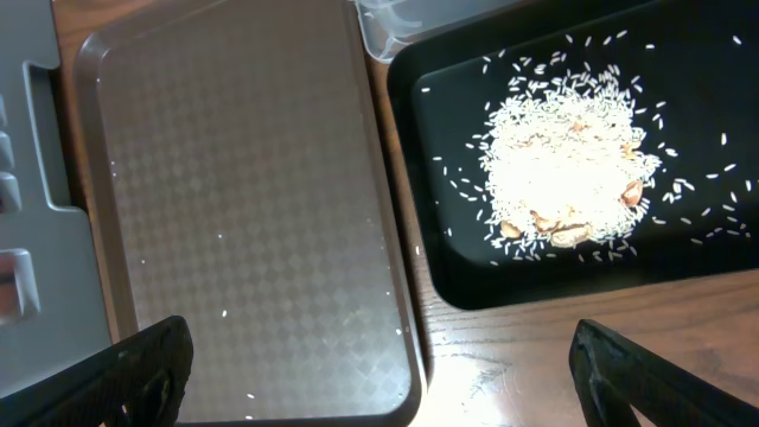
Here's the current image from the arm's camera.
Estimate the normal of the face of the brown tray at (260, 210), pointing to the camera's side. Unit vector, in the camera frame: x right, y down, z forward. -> (-0.27, 0.04, -0.96)
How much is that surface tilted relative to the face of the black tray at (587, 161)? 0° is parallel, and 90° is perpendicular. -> 0°
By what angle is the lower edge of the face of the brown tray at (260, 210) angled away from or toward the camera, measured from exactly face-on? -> Away from the camera by 2°
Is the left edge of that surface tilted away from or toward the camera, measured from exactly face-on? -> Away from the camera
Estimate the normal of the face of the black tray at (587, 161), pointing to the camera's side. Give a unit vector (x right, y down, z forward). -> (-0.27, 0.04, -0.96)
